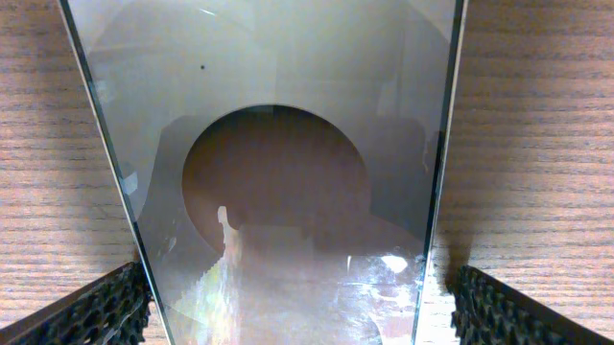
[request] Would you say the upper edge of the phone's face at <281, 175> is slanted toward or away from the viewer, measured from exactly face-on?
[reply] toward
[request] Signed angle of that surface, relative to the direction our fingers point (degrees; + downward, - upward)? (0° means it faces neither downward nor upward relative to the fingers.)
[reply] -2
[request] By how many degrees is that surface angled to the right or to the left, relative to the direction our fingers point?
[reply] right by 1°
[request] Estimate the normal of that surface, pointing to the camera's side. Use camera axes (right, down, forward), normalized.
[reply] (0.01, 0.40, -0.91)
